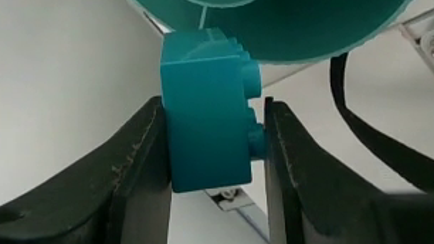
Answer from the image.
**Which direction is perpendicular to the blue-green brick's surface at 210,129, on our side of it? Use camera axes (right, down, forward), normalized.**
(-0.03, 0.25, -0.97)

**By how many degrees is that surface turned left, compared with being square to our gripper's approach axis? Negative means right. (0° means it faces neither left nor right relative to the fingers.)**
-1

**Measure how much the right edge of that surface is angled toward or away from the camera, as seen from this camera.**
2° toward

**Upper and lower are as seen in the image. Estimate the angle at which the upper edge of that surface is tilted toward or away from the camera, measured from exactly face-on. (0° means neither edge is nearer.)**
15° toward

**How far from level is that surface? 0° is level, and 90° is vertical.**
38°

